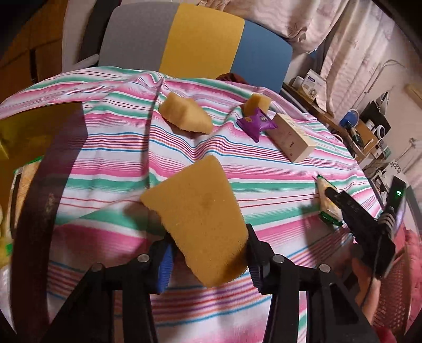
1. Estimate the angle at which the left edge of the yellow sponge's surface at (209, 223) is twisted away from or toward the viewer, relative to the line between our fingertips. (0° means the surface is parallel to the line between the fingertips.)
6 degrees toward the viewer
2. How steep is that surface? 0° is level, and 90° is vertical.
34 degrees
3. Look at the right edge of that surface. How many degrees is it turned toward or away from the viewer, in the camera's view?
6 degrees away from the viewer
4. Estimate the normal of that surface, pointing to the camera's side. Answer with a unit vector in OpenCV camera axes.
[0.12, -0.16, -0.98]
